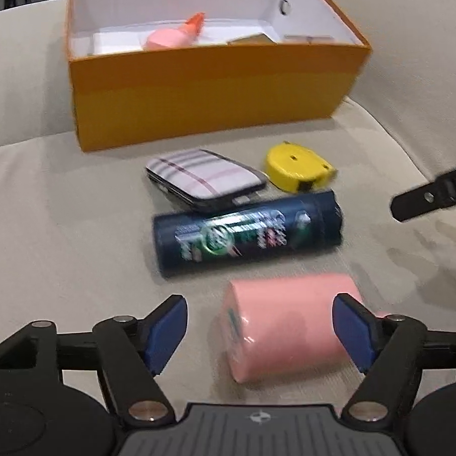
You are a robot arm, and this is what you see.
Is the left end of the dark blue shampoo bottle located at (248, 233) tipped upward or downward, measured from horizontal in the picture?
down
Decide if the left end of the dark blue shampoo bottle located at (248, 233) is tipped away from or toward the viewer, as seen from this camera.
toward
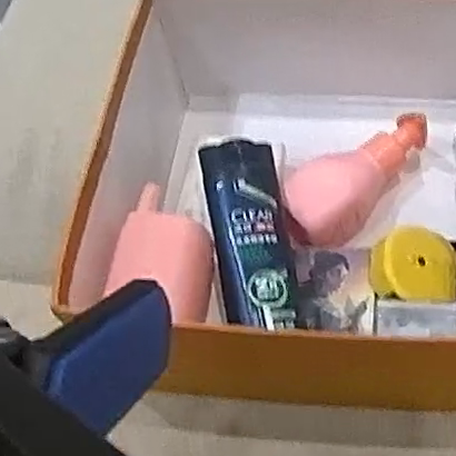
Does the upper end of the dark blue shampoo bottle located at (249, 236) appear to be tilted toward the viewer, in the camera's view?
nope
